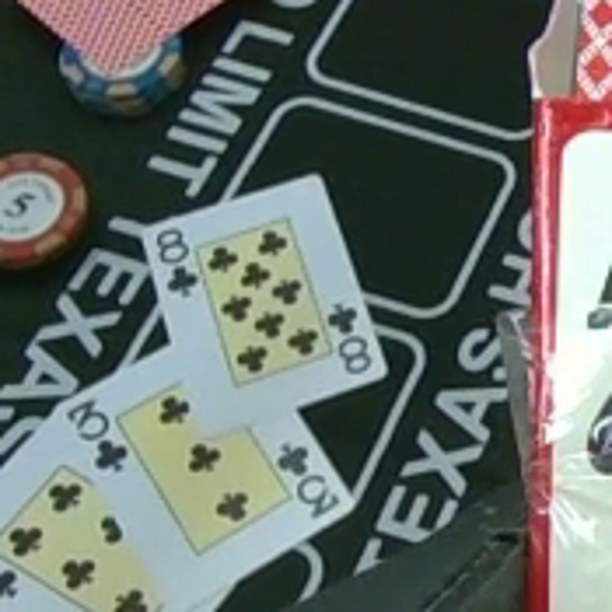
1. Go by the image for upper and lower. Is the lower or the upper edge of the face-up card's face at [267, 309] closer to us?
Lower.
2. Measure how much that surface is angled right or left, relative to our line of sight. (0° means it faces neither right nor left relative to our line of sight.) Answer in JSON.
{"direction": "left", "degrees": 18}
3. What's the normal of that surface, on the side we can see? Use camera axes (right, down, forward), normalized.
(-0.26, -0.44, -0.86)
